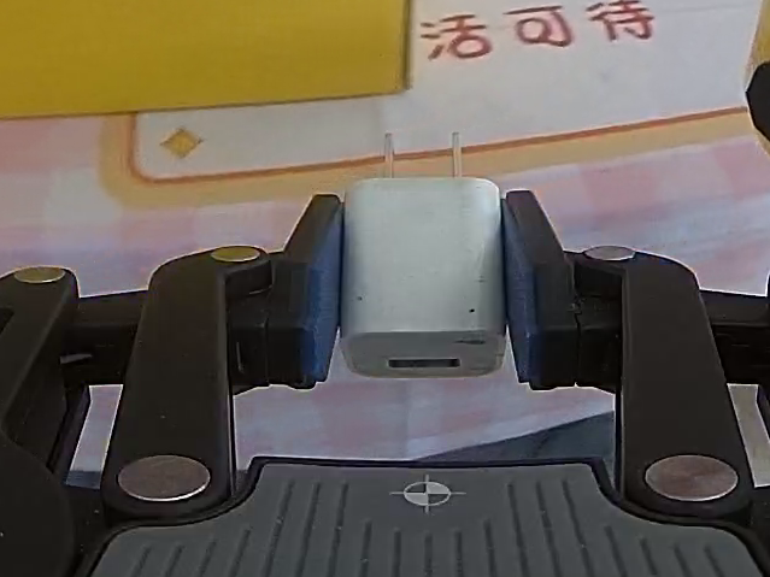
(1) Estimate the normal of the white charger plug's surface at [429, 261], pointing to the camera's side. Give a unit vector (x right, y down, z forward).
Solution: [-0.08, -0.38, -0.92]
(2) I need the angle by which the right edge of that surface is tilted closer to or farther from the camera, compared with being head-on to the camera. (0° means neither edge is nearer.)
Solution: closer by 2°
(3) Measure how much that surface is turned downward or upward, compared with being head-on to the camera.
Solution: up by 24°
